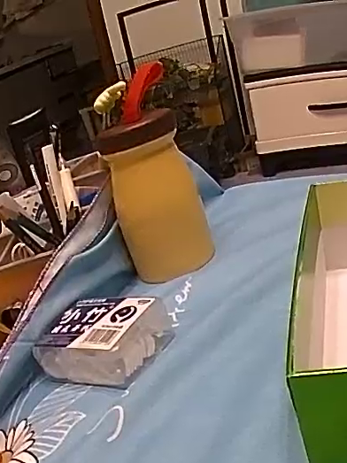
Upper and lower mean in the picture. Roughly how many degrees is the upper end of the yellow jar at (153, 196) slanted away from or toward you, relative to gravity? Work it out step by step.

Ends: upper (130, 117); lower (178, 276)
Axis, lower to upper (right, down, forward): x=-0.30, y=-0.90, z=-0.31
Up: x=-0.30, y=-0.88, z=-0.37
Result: 3° away from me

